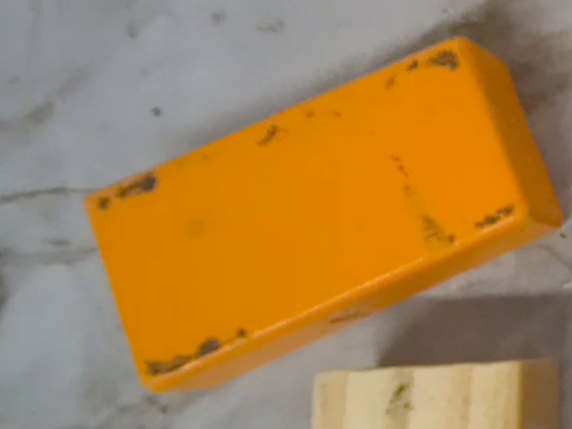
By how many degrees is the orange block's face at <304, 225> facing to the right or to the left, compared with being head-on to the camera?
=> to the left by 34°
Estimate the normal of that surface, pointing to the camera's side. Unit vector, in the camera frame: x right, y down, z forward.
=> [-0.57, -0.11, -0.81]
